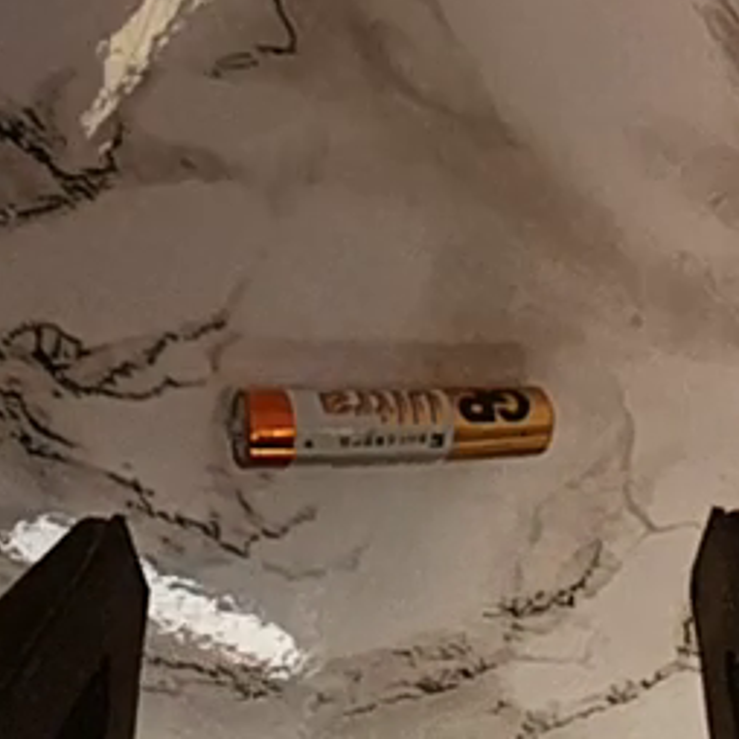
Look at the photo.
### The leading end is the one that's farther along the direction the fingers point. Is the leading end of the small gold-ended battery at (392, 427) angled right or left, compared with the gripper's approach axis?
right

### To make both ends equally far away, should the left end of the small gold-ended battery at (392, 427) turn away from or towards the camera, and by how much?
turn it 22° away from the camera

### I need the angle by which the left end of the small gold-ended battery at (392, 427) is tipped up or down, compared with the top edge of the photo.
2° down

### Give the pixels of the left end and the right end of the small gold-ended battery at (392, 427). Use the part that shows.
(231, 429) and (553, 419)

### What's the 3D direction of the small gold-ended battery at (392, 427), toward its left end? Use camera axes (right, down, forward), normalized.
x=-0.94, y=0.00, z=-0.35

